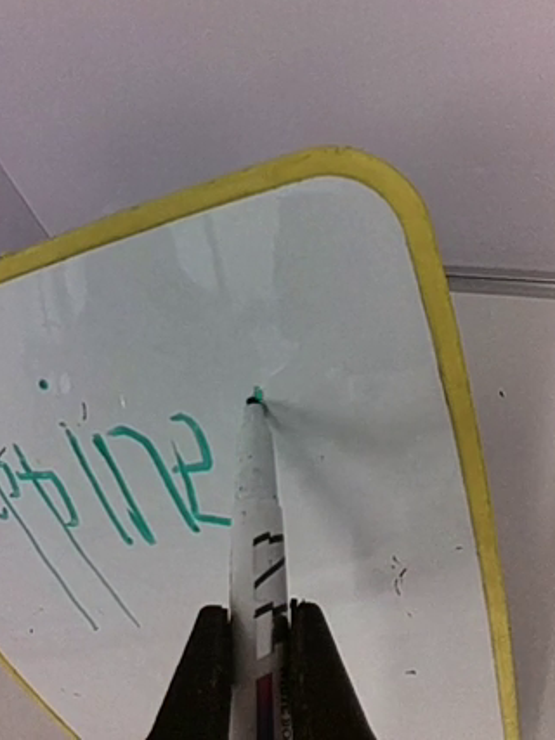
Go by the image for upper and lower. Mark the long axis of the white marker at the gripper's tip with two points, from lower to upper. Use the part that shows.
[261, 739] and [254, 390]

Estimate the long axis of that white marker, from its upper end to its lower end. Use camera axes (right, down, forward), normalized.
x=0.04, y=0.45, z=-0.89

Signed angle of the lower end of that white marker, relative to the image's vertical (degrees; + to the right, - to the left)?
1

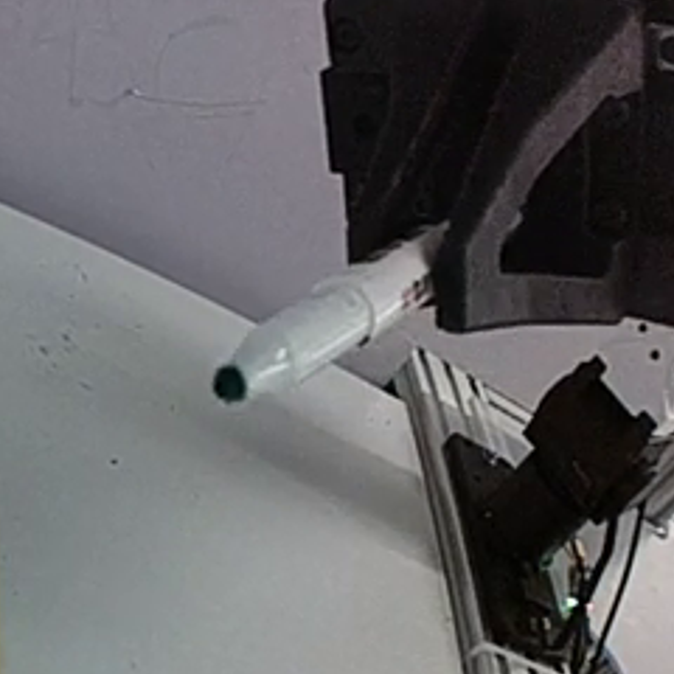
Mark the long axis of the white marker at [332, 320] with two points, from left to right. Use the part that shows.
[214, 391] and [450, 249]

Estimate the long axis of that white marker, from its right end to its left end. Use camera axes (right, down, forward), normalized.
x=-0.48, y=0.30, z=-0.83

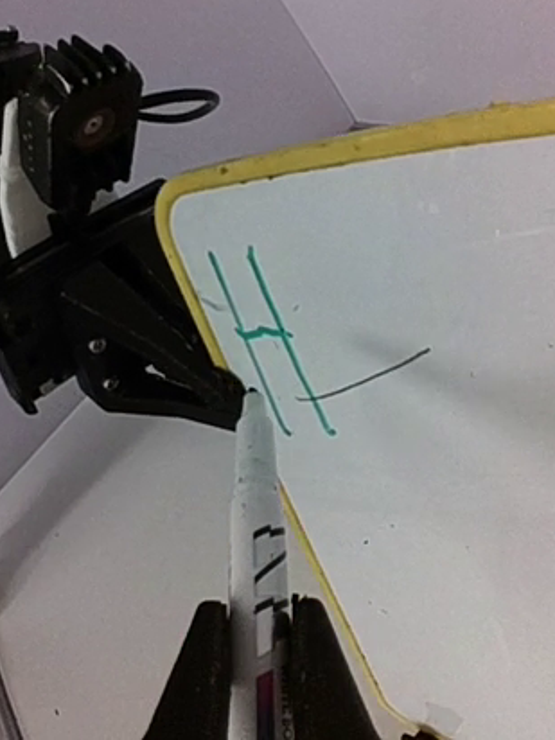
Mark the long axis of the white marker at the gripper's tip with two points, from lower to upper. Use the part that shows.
[262, 739] and [256, 390]

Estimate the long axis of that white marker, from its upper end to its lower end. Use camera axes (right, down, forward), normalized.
x=0.04, y=0.57, z=-0.82

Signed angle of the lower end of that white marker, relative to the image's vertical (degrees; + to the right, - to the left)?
1

